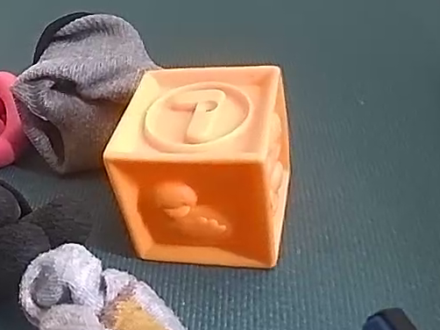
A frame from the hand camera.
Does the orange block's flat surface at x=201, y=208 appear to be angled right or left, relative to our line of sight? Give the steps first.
Normal (right, down, forward): [-0.19, 0.63, -0.75]
Result: Left
